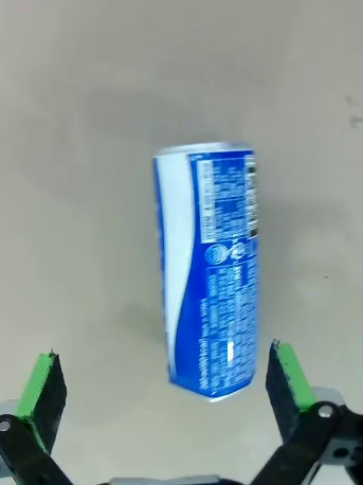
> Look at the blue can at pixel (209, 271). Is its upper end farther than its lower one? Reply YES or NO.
NO
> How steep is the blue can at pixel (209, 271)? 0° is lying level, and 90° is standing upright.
1°.
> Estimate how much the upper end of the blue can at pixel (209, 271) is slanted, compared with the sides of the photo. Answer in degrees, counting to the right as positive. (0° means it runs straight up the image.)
-3
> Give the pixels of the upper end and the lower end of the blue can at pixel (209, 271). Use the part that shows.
(201, 143) and (213, 398)
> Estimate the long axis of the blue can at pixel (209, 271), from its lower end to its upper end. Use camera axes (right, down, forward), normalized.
(-0.07, -0.97, -0.23)
